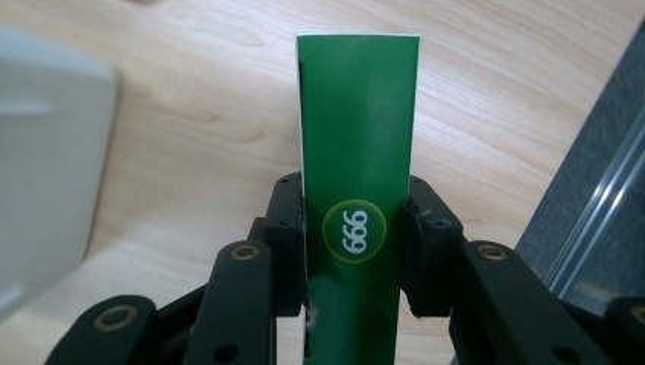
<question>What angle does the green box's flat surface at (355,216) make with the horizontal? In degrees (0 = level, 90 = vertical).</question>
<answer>3°.</answer>
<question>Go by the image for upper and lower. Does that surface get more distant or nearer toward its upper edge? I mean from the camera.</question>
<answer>Nearer.</answer>
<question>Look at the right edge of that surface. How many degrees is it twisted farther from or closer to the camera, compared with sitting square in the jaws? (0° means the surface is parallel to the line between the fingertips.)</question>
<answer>0°.</answer>
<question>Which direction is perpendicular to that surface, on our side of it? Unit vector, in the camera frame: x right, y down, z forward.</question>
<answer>x=0.01, y=0.25, z=-0.97</answer>
